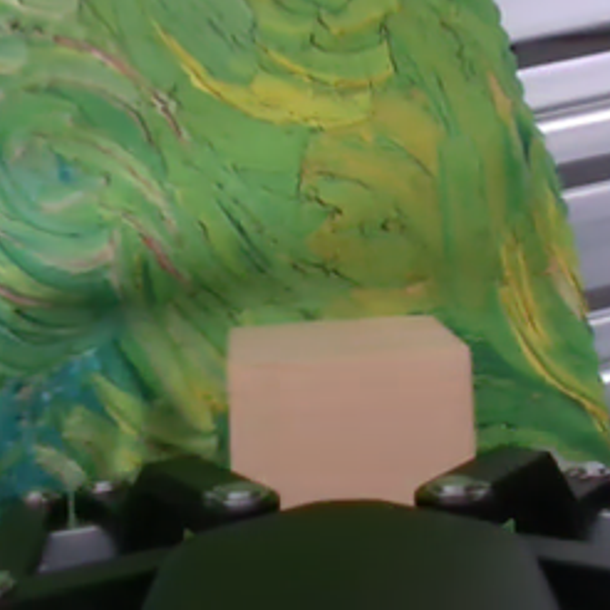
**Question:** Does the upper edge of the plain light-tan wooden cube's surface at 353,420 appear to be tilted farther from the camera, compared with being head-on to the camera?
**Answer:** No

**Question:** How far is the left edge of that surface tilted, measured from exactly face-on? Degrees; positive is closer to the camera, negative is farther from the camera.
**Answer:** 5

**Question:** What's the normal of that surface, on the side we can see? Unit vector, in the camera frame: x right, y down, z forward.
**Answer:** x=0.04, y=0.13, z=-0.99

